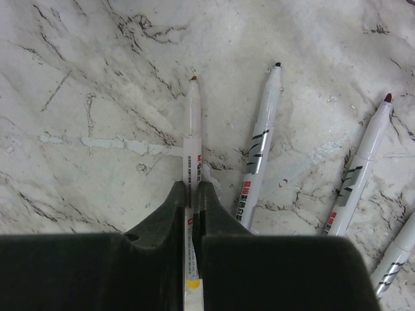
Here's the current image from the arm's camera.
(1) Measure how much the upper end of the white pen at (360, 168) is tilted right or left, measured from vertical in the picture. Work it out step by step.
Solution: Ends: upper (390, 93); lower (332, 237)
Result: 22 degrees right
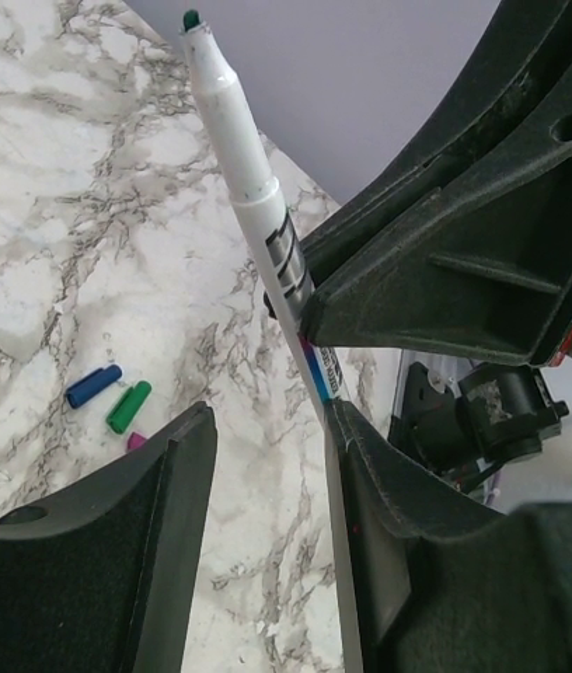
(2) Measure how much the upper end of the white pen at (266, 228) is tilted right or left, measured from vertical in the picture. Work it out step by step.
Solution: Ends: upper (191, 10); lower (332, 418)
Result: 19 degrees left
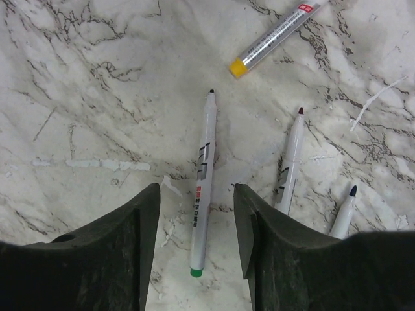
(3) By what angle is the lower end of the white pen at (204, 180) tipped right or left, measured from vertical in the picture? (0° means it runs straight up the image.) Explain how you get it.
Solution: Ends: lower (195, 277); upper (212, 89)
Result: 5 degrees left
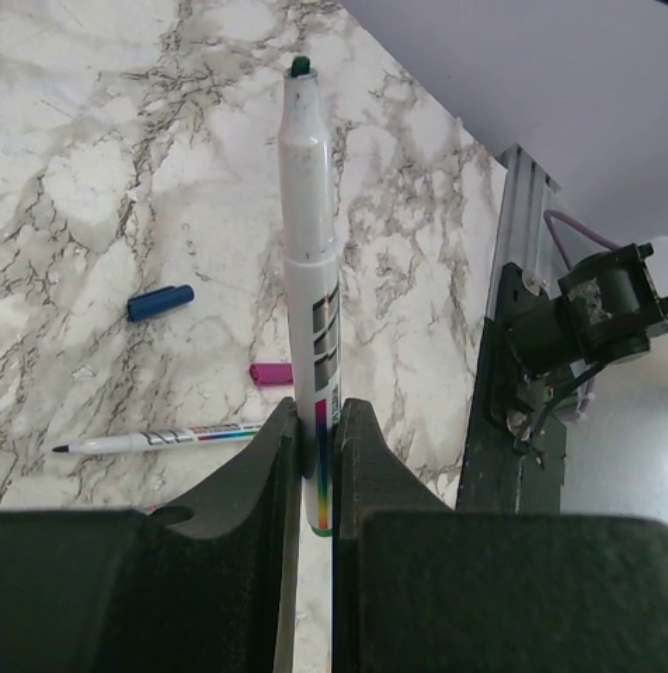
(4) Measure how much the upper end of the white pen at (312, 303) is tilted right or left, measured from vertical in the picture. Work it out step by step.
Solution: Ends: upper (301, 56); lower (323, 536)
Result: 3 degrees left
